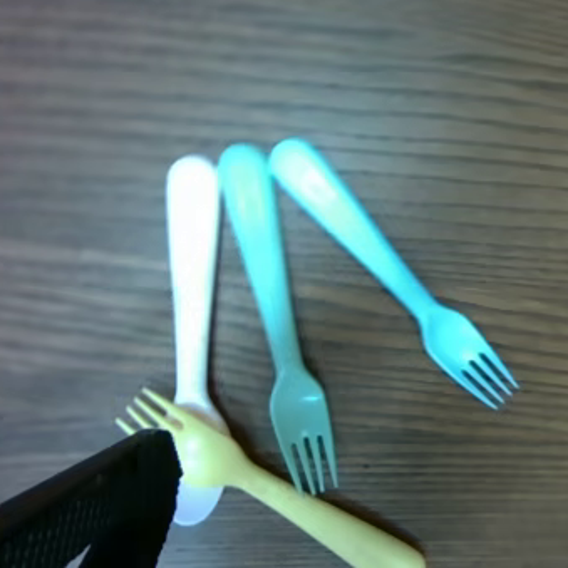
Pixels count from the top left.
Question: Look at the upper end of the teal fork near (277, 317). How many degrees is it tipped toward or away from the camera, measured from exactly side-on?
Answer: 7° toward.

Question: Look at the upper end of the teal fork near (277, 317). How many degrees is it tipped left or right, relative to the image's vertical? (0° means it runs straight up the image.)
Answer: 13° left.

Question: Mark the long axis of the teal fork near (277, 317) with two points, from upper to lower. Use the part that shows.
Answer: (238, 144) and (318, 493)

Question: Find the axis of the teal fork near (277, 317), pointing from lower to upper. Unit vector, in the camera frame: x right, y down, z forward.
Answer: (-0.22, -0.97, -0.06)

